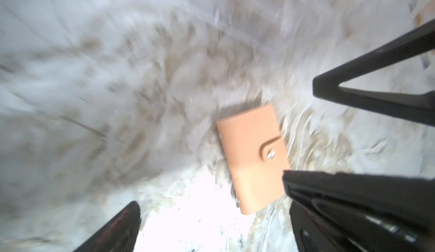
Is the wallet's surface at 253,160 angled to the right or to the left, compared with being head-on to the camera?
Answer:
right
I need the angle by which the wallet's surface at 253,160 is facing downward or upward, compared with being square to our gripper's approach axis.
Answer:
up by 31°
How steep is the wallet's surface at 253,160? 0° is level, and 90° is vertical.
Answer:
2°
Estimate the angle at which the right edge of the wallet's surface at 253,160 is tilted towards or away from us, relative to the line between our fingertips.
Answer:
away by 17°
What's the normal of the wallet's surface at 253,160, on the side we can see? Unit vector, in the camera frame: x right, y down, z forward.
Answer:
x=0.30, y=-0.04, z=-0.95
